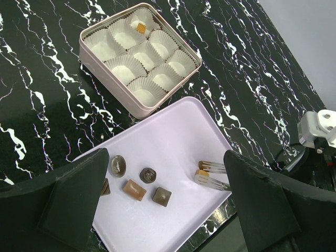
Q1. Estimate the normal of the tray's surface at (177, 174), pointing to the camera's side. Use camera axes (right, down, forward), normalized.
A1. [0.39, -0.30, -0.87]

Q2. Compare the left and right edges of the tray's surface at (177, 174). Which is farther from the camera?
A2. the right edge

